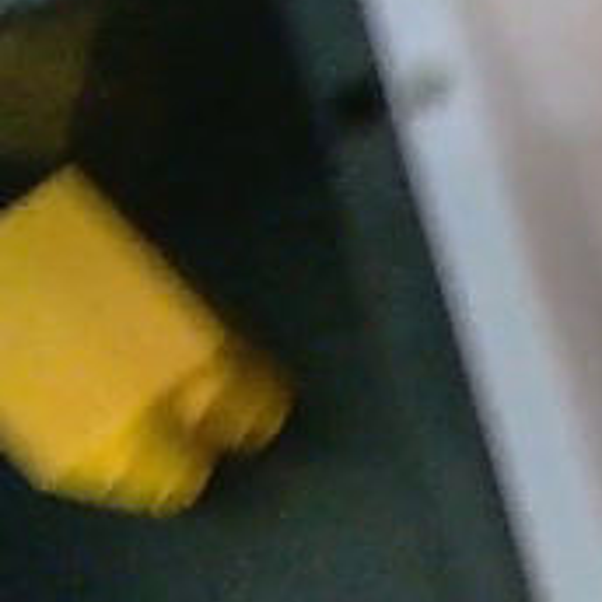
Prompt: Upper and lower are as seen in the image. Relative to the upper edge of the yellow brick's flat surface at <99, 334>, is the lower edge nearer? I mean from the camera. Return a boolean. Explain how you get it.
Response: Normal (right, down, forward): x=-0.34, y=-0.27, z=-0.90
Result: true

